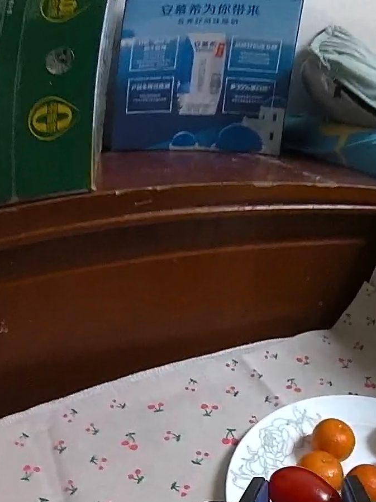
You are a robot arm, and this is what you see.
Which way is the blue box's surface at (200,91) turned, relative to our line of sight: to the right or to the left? left
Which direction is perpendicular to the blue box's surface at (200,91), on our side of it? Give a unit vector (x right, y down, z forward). [-0.17, 0.33, -0.93]
